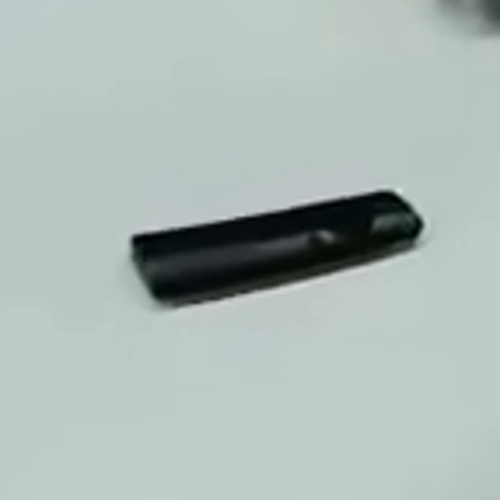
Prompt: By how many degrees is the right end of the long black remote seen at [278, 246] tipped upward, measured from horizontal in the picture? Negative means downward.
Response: 12

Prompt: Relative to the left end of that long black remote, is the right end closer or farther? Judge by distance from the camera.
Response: farther

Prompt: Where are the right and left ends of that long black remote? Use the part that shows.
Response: [419, 212] and [136, 273]

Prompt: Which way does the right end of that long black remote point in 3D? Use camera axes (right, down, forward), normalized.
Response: [0.89, -0.18, 0.42]

